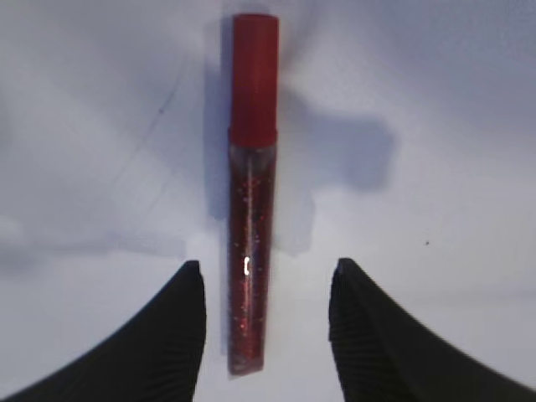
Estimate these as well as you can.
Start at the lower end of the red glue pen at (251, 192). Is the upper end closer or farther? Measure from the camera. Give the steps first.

Ends: upper (255, 14); lower (247, 374)
Axis, lower to upper (right, down, forward): [0.04, -0.86, -0.51]
Result: closer

